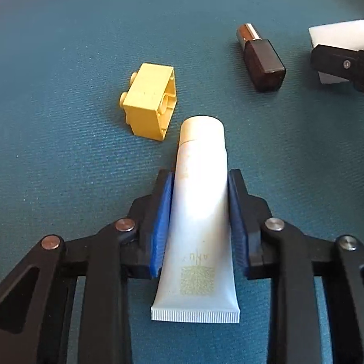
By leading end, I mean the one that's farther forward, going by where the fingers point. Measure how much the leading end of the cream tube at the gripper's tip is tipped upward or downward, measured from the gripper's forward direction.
34 degrees up

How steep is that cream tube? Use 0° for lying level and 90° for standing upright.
4 degrees

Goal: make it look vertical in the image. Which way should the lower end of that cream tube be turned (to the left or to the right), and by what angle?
Turn it 3 degrees right

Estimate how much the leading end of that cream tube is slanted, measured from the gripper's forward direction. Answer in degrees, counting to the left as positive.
-4

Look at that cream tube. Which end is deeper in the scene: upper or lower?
Upper

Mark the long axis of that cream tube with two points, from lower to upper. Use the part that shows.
column 192, row 323 and column 204, row 116

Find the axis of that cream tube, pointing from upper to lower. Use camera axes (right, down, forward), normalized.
(-0.09, 0.90, -0.42)

